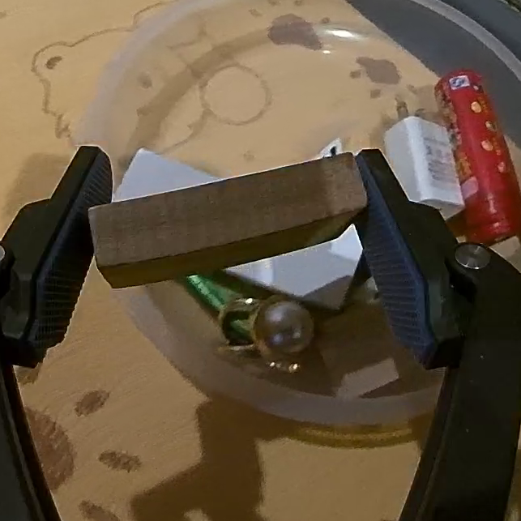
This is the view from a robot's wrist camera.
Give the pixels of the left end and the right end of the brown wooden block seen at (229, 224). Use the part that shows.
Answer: (94, 255) and (362, 183)
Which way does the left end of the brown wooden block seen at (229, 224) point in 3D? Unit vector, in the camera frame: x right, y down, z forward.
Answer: (-0.93, 0.29, -0.21)
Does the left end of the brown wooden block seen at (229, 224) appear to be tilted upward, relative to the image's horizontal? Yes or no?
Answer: No.
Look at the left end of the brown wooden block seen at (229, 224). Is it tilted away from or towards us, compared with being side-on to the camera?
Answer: Towards.
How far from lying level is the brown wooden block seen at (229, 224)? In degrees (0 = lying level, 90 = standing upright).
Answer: 1 degree.
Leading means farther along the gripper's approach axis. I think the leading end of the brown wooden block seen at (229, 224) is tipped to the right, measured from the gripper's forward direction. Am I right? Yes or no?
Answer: Yes.
